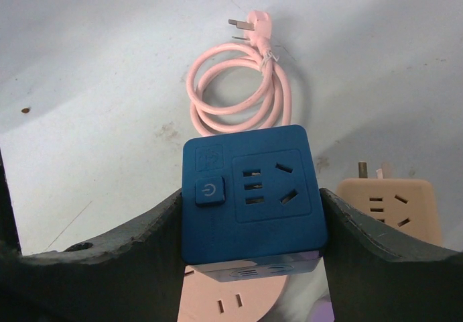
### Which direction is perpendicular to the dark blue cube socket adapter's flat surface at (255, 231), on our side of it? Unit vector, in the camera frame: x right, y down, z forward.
(-0.17, -0.46, -0.87)

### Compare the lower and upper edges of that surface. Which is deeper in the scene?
Upper.

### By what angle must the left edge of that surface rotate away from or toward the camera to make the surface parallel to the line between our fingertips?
Turn it 5 degrees toward the camera.

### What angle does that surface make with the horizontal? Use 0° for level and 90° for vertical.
6 degrees.

